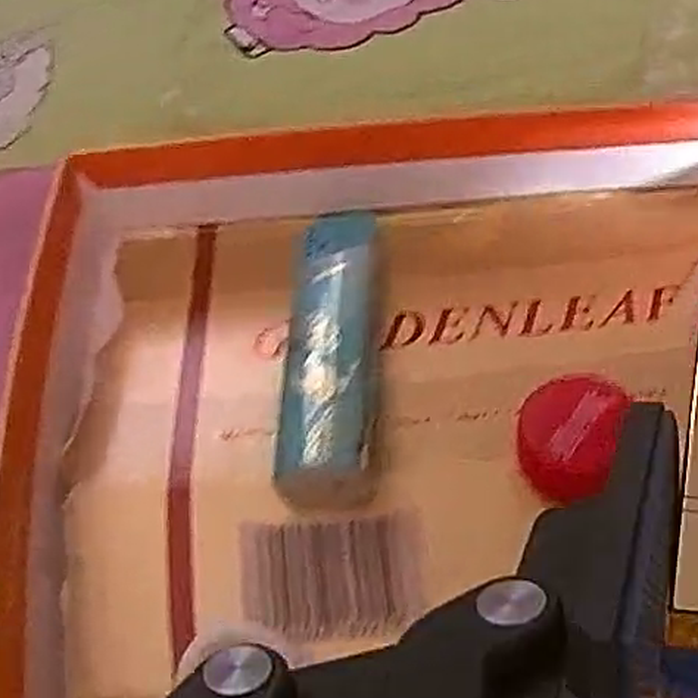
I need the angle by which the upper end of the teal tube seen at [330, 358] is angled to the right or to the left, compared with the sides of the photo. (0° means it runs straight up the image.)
To the right by 2 degrees
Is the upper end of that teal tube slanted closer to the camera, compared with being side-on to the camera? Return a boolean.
False
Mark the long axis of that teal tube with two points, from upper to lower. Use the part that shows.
[339, 208] and [328, 509]
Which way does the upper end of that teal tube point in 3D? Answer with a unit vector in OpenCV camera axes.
(0.03, -0.79, 0.62)
